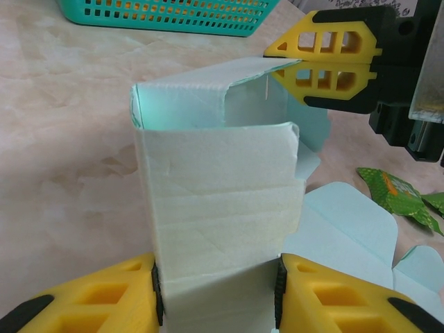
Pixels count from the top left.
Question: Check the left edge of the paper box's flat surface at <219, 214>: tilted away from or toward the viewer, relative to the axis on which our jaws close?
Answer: Toward the viewer

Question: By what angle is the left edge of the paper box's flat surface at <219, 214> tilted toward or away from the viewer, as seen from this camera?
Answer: 14° toward the viewer

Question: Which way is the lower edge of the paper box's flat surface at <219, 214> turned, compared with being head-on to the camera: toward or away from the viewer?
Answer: Away from the viewer

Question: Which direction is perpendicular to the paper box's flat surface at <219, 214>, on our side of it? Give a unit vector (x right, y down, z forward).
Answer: [0.21, 0.35, -0.91]

